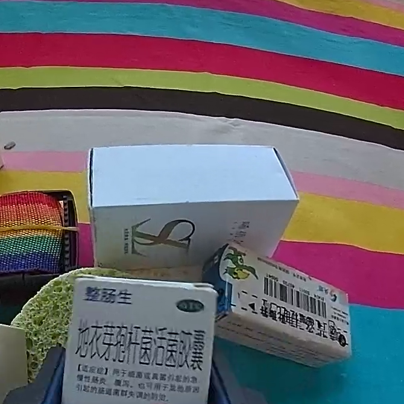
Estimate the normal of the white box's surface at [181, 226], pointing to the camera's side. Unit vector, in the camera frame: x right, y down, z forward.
(0.21, 0.64, -0.74)
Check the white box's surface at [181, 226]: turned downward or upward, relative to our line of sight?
Down.
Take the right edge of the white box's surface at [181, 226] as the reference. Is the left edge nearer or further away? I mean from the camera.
Nearer.
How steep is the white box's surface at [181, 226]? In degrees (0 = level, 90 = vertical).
85 degrees.
